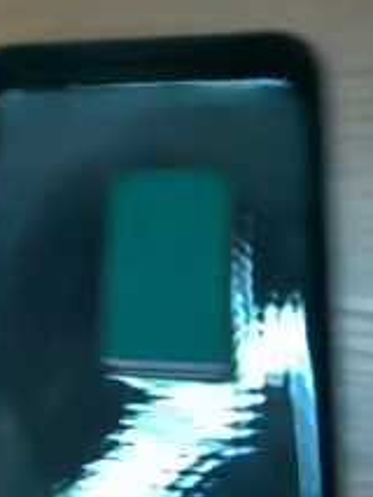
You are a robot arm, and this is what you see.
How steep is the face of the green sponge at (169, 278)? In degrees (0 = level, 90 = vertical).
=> 1 degree
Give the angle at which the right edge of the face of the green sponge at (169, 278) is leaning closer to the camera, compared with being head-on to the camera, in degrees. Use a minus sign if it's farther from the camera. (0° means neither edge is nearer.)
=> 8
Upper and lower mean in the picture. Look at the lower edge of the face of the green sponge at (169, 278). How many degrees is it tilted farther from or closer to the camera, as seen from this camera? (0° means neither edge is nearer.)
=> Closer to the camera by 13 degrees
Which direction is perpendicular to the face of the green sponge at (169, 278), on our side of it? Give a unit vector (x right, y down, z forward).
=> [-0.11, -0.26, -0.96]
